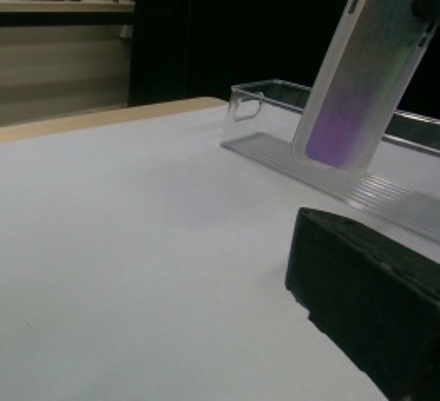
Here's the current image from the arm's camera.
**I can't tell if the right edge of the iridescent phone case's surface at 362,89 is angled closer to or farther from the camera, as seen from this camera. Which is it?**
farther

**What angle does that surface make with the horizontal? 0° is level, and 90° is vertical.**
77 deg

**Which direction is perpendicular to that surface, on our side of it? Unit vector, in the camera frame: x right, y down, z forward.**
[0.58, 0.34, -0.74]

